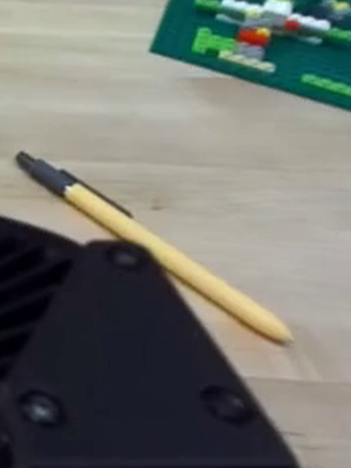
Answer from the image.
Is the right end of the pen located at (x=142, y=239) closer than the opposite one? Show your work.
Ends: right (x=289, y=341); left (x=19, y=153)
Axis, left to right (right, down, forward): x=0.78, y=0.60, z=-0.17
Result: Yes.
